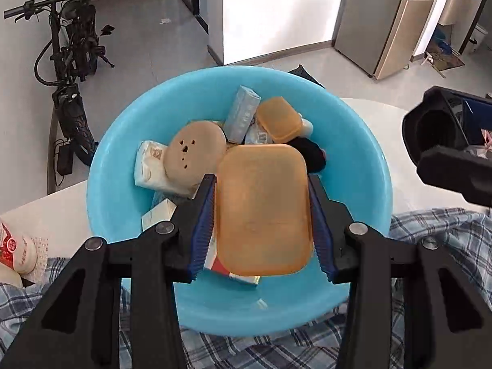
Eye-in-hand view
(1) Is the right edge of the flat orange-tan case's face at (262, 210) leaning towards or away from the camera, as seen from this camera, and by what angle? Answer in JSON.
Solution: {"direction": "away", "degrees": 4}
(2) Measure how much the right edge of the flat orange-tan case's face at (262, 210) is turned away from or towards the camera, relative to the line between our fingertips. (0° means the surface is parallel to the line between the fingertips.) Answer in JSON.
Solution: {"direction": "away", "degrees": 3}
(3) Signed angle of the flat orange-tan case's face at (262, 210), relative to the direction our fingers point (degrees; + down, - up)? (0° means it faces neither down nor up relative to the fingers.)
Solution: -42
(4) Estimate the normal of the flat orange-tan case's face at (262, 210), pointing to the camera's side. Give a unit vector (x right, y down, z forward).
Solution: x=0.01, y=-0.19, z=-0.98
